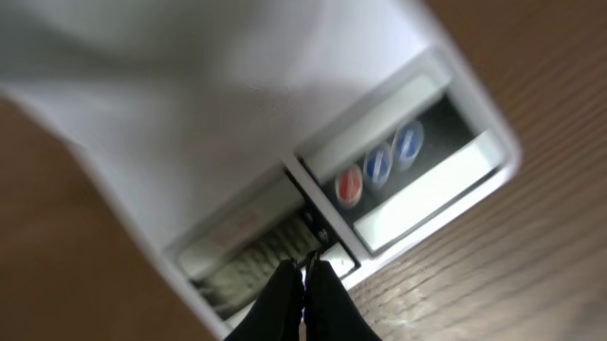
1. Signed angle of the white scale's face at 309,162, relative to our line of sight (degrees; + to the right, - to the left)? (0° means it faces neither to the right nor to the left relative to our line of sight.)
-2
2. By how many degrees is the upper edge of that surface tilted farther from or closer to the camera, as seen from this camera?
closer by 5°
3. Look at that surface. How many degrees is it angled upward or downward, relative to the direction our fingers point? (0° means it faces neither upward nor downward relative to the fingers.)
up by 20°
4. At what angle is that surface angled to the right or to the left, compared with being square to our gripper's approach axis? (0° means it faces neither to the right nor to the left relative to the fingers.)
left by 3°
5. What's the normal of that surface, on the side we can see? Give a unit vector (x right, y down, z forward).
x=-0.05, y=0.11, z=-0.99
